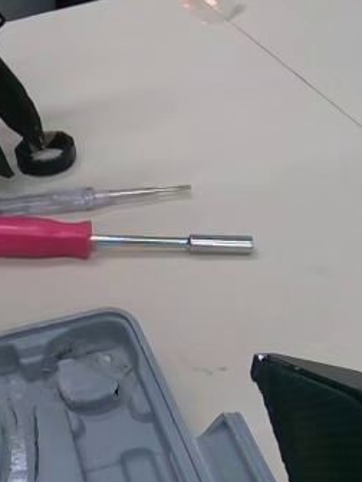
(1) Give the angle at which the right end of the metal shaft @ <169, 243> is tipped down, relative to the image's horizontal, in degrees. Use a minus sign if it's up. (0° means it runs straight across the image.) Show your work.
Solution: Ends: right <253, 245>; left <91, 241>
Result: 2
